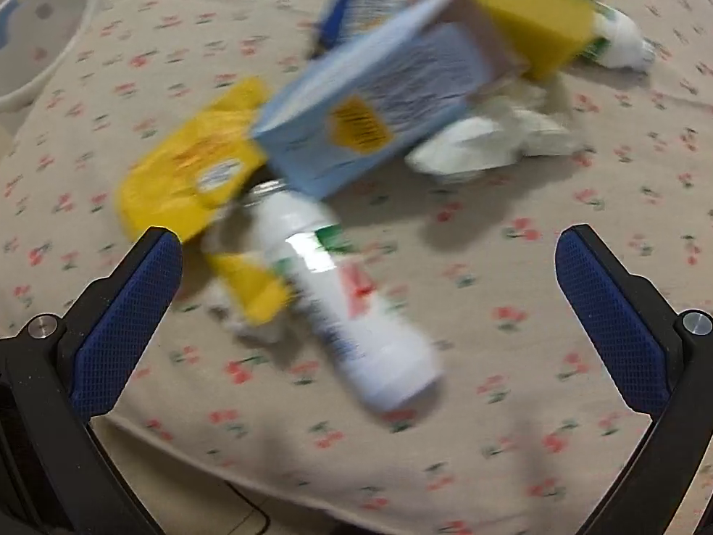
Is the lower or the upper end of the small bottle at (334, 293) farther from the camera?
Upper
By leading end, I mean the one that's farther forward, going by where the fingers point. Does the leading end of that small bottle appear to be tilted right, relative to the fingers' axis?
No
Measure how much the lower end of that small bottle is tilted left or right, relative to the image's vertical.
Right by 34°
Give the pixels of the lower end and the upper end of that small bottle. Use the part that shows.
(410, 400) and (265, 180)
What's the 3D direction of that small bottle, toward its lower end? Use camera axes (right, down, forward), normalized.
(0.54, 0.79, -0.28)
